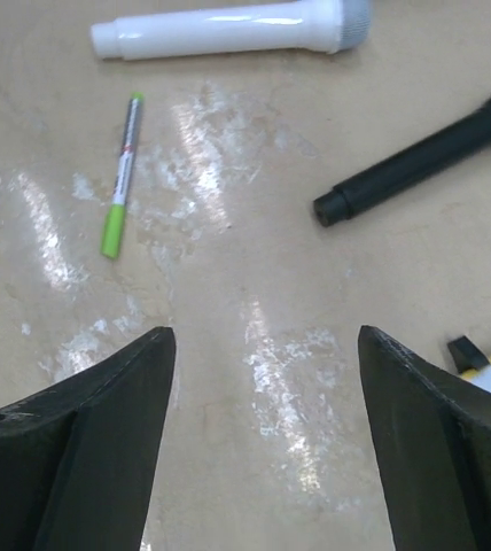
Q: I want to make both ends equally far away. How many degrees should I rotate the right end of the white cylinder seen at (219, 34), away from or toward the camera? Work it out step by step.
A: Ends: right (342, 28); left (92, 42)
Axis, left to right (right, down, forward): x=0.99, y=-0.11, z=0.05
Result: Turn it toward the camera by 3 degrees
